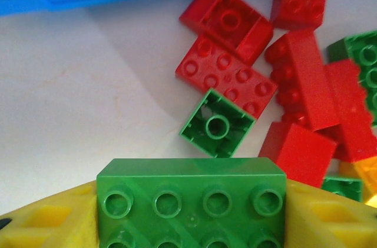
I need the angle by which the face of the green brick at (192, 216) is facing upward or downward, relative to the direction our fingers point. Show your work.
Normal (right, down, forward): (0.02, 0.13, -0.99)
Fingers: (0.01, -0.50, 0.87)
Result: 22 deg upward.

